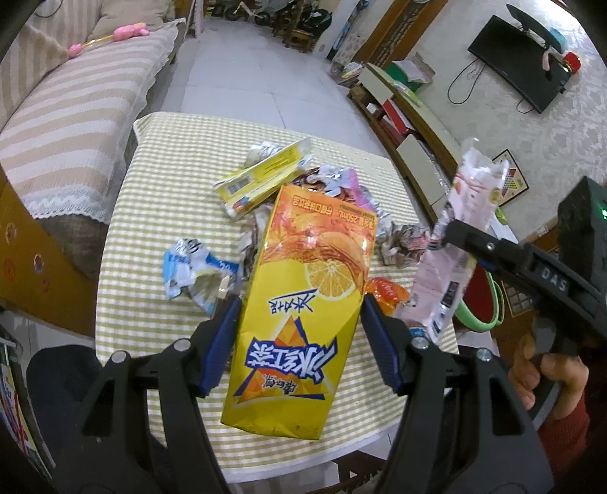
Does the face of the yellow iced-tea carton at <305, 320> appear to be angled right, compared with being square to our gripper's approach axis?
yes
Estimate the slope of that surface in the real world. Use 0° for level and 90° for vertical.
21°
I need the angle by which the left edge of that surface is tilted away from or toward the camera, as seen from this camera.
9° toward
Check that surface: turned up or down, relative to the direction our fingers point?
up
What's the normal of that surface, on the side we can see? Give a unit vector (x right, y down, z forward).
[0.14, -0.22, -0.96]
